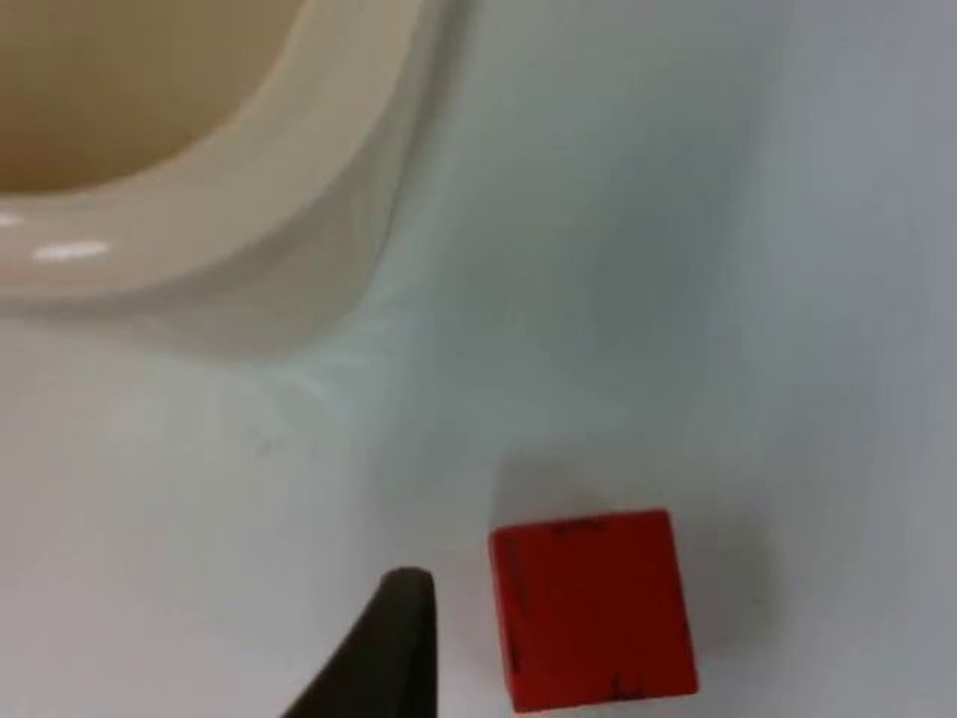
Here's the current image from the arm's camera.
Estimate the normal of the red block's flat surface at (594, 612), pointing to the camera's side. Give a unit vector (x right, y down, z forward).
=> x=-0.02, y=-0.26, z=-0.97
